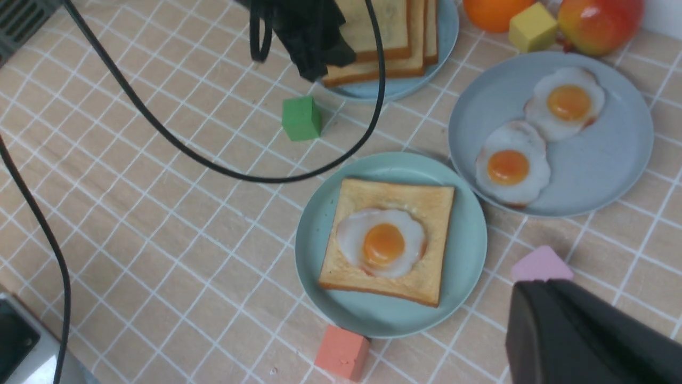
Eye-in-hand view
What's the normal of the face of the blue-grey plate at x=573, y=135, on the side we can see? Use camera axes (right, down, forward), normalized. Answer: (-0.26, -0.40, -0.88)
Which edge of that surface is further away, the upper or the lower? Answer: the upper edge
